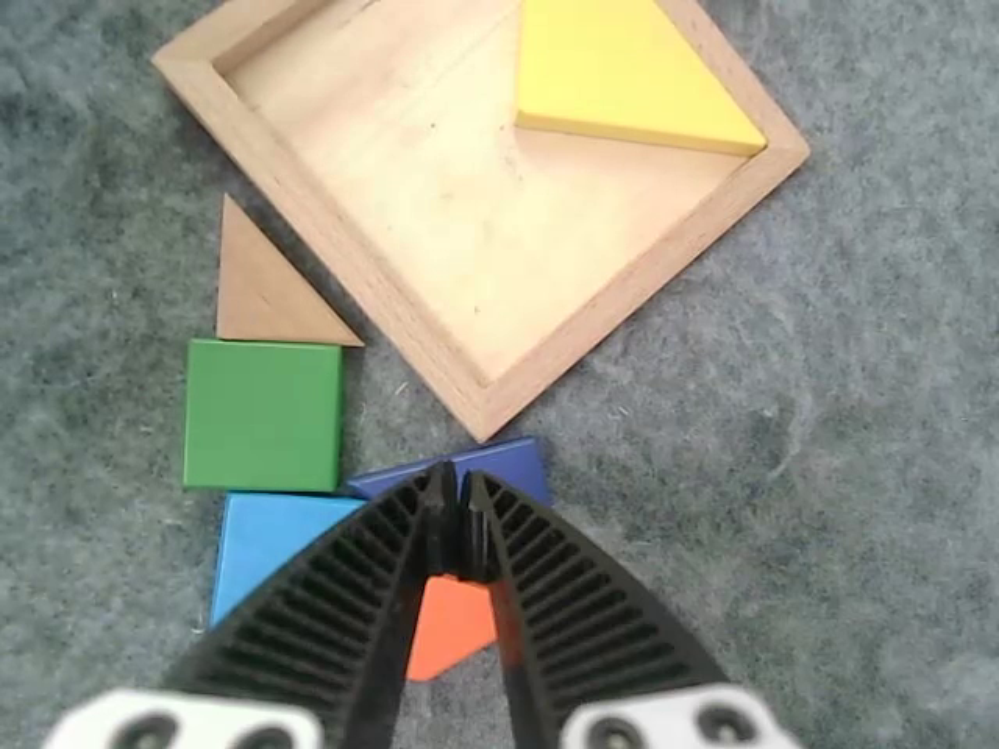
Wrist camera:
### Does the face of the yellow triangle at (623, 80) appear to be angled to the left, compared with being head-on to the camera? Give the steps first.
Normal (right, down, forward): x=0.15, y=-0.05, z=-0.99
Result: nope

